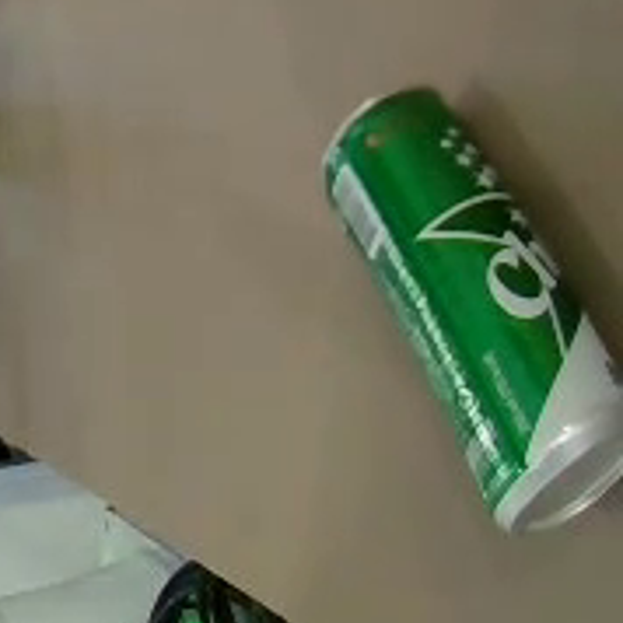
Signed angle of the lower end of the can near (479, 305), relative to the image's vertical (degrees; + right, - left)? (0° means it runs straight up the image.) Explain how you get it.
Ends: lower (578, 512); upper (364, 106)
Result: 28
